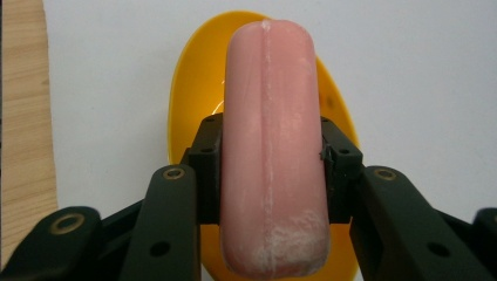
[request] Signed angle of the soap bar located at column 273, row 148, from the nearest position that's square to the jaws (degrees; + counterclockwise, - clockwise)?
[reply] 2
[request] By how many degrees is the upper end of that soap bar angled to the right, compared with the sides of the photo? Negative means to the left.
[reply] -3
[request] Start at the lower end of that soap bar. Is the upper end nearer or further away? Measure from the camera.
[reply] Further away
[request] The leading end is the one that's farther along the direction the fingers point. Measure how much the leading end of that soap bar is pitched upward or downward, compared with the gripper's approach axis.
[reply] Upward by 58 degrees
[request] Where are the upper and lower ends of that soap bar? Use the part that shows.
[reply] column 266, row 20 and column 279, row 279
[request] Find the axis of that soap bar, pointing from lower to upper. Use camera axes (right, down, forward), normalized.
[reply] [-0.02, -0.97, 0.26]
